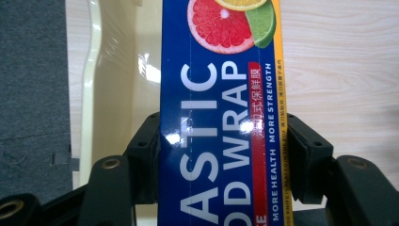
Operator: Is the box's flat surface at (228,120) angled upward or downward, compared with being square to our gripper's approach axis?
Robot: upward
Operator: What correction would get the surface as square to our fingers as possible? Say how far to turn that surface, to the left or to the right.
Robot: turn it to the left by 2 degrees
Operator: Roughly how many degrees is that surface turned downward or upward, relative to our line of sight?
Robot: upward by 6 degrees
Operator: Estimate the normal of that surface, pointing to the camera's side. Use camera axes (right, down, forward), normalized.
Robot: x=0.03, y=-0.14, z=-0.99
